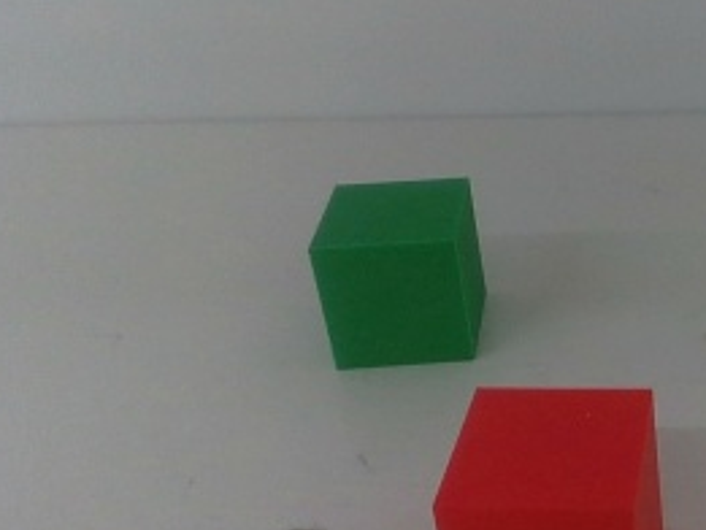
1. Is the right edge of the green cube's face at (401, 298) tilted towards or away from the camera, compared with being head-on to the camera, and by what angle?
towards by 6 degrees
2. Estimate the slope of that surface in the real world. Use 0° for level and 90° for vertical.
85 degrees
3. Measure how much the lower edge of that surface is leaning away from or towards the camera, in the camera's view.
away by 36 degrees
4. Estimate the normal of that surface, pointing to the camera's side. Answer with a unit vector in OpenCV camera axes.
x=-0.12, y=0.56, z=-0.82
